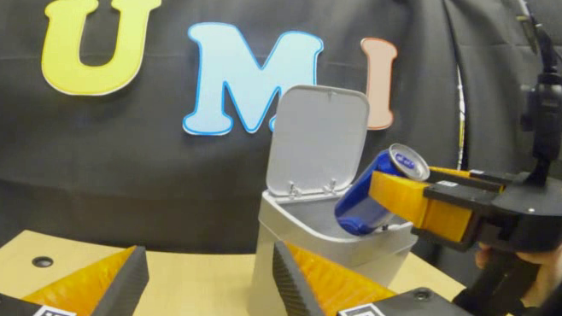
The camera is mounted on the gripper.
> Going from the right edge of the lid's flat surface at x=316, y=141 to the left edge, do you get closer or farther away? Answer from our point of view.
Closer.
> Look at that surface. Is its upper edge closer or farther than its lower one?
Closer.
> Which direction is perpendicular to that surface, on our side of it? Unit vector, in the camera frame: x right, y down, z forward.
x=0.47, y=0.23, z=-0.85
